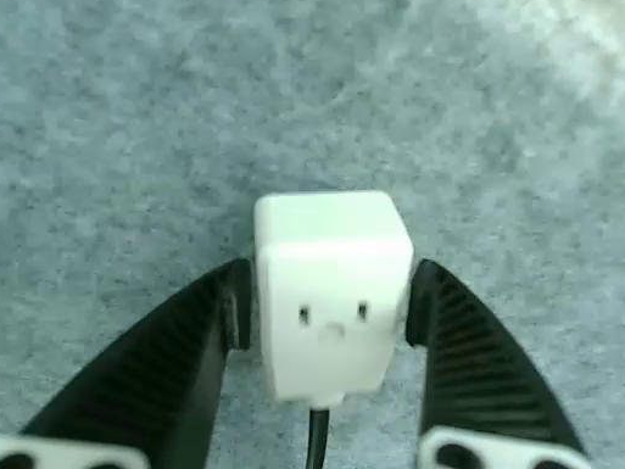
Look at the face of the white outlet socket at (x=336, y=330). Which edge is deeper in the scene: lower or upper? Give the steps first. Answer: Normal (right, down, forward): (0.09, 0.58, -0.81)
Result: Lower.
